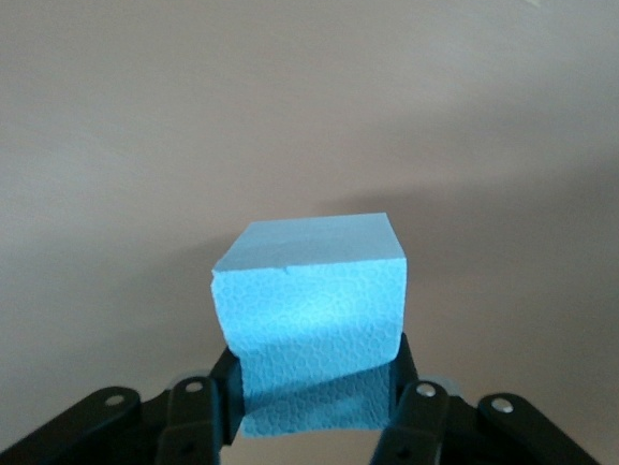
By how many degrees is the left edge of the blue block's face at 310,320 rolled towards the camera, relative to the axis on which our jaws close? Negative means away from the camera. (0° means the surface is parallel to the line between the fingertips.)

2

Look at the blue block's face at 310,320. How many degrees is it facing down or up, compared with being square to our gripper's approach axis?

12 degrees down

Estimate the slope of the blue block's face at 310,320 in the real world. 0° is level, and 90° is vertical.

10 degrees

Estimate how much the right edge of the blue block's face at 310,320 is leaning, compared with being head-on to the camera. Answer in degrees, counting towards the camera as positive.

3

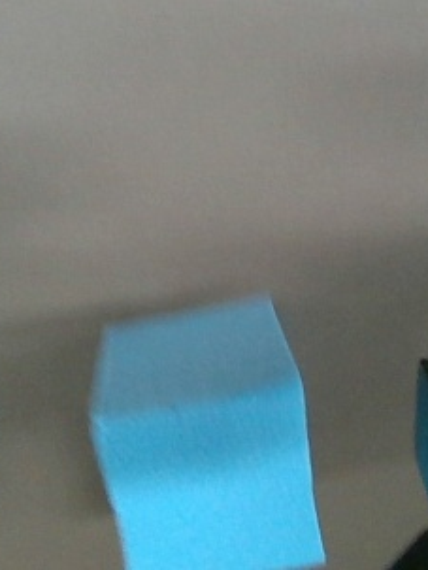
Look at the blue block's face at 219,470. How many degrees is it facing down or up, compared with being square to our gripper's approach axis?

3 degrees down

